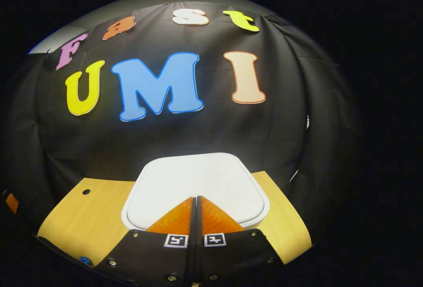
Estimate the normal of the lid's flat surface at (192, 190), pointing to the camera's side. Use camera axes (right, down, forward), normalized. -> (-0.01, -0.93, -0.37)
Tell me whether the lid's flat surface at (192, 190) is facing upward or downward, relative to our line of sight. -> Up.
